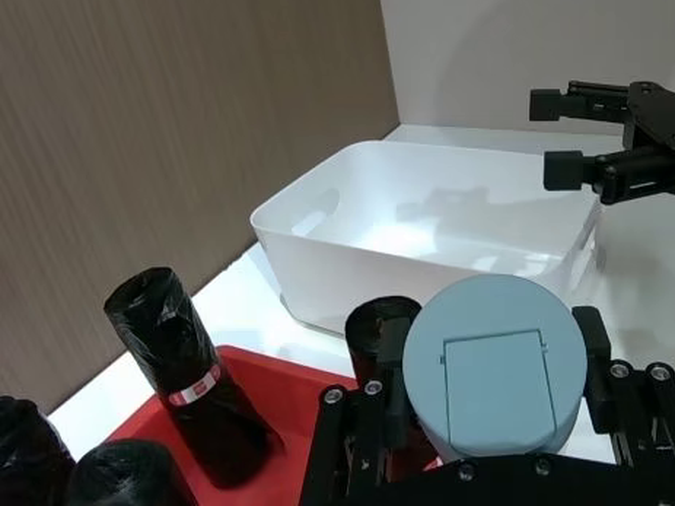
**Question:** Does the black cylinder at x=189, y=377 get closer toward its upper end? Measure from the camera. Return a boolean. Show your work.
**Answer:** Ends: upper x=128, y=280; lower x=251, y=477
Axis, lower to upper (right, down, forward): x=-0.36, y=-0.81, z=-0.47
Result: true

